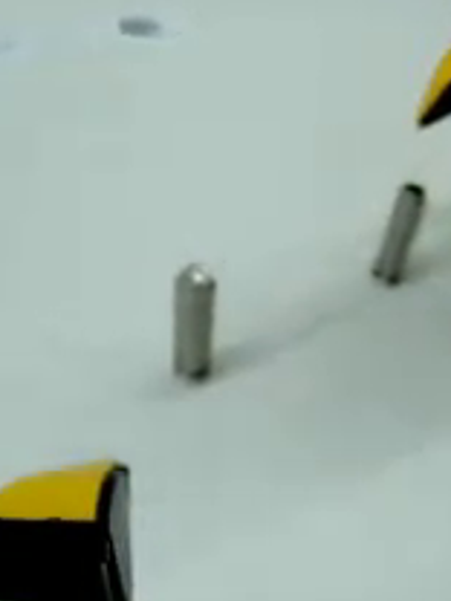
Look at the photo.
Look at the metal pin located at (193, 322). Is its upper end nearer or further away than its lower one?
nearer
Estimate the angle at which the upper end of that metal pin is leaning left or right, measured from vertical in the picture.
right by 2°
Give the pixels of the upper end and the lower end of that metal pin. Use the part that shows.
(195, 264) and (192, 379)
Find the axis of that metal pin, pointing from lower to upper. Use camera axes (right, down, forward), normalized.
[0.07, -0.70, -0.71]
